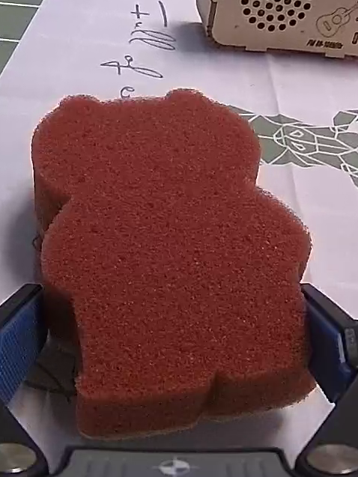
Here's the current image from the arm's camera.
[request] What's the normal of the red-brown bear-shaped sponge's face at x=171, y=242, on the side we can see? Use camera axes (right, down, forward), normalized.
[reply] [0.09, -0.61, -0.79]
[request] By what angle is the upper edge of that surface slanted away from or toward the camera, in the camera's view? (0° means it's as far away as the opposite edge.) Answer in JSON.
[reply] {"direction": "away", "degrees": 37}
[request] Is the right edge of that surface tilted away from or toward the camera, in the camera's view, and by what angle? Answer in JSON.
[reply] {"direction": "away", "degrees": 6}
